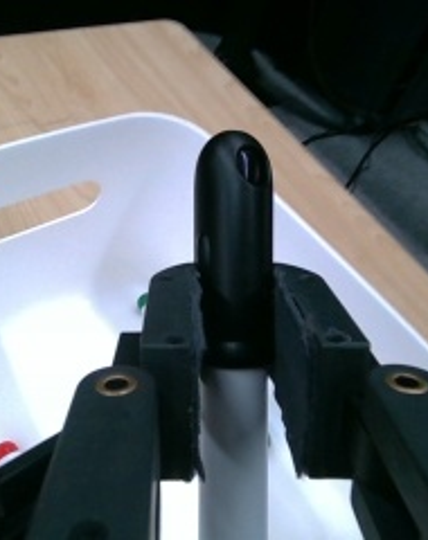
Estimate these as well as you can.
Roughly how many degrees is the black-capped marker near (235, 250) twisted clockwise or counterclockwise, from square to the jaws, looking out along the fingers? CCW by 2°
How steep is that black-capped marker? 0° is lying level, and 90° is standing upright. 32°
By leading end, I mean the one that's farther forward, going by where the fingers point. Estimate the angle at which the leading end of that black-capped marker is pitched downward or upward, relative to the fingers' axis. Up by 68°
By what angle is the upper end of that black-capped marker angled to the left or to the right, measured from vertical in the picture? Left by 2°
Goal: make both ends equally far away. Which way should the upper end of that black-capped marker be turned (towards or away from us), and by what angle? Turn it towards us by 6°
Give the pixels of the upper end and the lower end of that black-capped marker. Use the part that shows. (231, 131) and (238, 368)
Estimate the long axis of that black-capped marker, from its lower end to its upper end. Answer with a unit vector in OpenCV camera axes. (-0.02, -1.00, 0.07)
